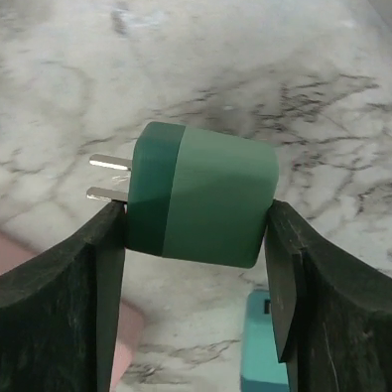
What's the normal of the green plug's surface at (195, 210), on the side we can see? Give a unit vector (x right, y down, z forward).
x=-0.04, y=0.35, z=-0.94
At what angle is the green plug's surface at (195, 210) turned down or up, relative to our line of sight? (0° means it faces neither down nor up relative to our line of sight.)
22 deg down.
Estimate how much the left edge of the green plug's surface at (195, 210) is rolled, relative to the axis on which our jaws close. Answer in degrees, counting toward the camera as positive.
0
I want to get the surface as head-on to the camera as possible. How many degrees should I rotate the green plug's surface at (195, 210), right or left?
Turn it 3 deg right.
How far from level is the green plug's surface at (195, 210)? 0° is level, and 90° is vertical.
8 deg.
